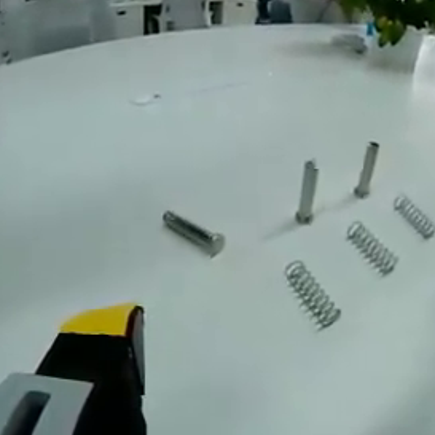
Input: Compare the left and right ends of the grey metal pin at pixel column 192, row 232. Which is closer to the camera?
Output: The right end
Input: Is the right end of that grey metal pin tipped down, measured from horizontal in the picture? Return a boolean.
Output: True
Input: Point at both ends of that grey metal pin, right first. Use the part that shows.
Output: column 222, row 248 and column 163, row 215
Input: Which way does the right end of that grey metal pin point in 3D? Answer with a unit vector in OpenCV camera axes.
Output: (0.78, 0.39, -0.49)
